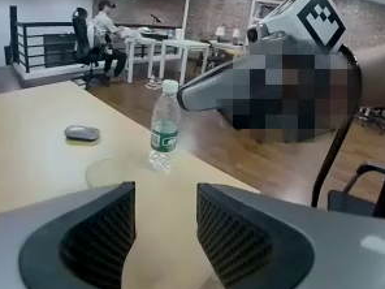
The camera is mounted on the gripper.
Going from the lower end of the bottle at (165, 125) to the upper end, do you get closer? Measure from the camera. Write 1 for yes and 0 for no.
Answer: 1
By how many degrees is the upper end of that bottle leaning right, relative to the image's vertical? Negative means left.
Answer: 7
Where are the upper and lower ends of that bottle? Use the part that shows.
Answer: (171, 80) and (159, 171)
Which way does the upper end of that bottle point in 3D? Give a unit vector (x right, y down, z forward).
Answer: (0.17, -0.88, -0.44)
